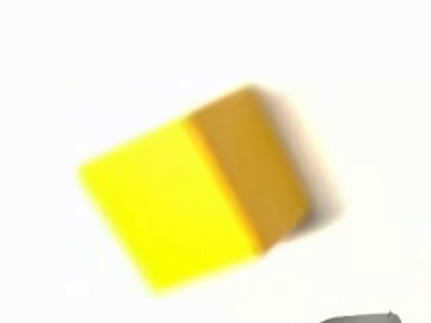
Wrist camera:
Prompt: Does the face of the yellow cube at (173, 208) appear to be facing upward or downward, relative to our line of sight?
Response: downward

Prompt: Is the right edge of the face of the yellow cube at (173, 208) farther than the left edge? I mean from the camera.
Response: no

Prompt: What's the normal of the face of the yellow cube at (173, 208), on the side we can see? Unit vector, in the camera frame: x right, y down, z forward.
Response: [-0.44, 0.26, -0.86]

